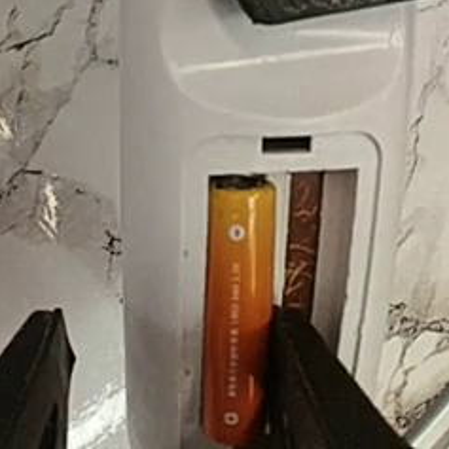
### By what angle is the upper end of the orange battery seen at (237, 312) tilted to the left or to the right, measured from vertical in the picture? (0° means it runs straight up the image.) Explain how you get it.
Ends: upper (241, 176); lower (230, 447)
Result: 2° right

